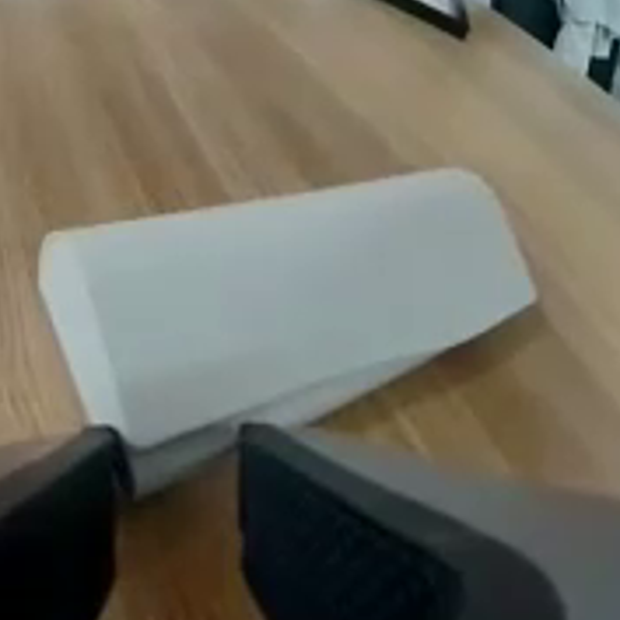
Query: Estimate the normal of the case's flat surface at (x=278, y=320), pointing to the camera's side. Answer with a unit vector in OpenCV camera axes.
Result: x=0.54, y=-0.30, z=-0.79
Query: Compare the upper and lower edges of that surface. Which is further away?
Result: upper
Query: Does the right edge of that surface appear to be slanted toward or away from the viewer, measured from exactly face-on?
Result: away
